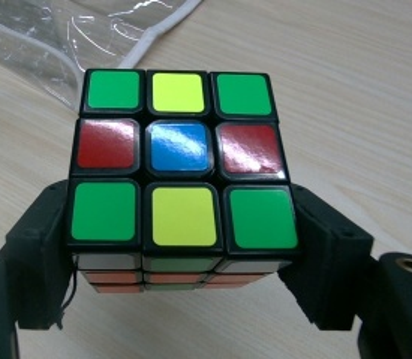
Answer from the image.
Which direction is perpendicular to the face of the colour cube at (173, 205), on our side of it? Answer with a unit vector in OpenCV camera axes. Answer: [0.20, -0.43, -0.88]
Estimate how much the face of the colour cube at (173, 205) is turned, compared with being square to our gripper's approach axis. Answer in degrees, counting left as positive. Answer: -2
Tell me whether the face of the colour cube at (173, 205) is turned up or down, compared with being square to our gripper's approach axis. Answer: up
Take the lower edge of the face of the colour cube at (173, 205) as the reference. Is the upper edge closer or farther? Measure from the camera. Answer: farther
